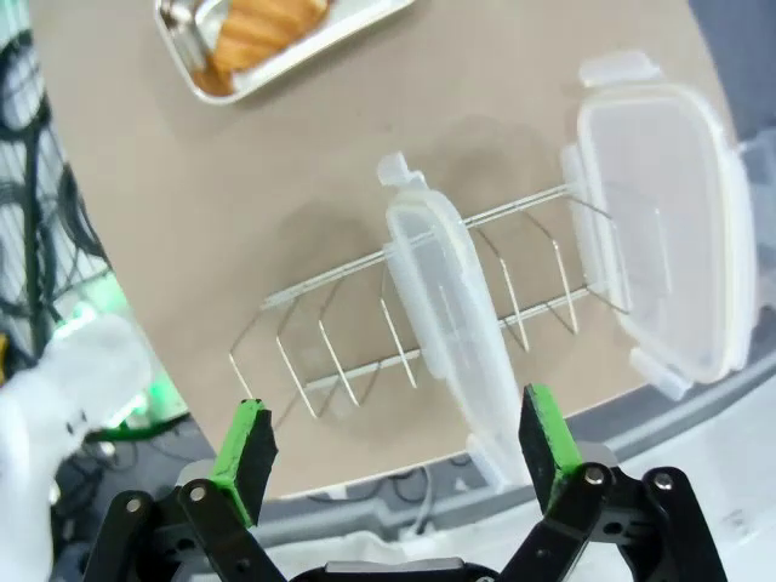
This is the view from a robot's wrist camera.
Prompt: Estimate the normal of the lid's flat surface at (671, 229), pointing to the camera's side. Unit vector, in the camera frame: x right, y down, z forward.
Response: x=-0.94, y=0.34, z=0.02

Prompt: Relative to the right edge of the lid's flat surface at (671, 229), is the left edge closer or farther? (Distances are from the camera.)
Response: farther

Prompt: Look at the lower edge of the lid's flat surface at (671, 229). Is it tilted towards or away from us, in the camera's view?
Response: away

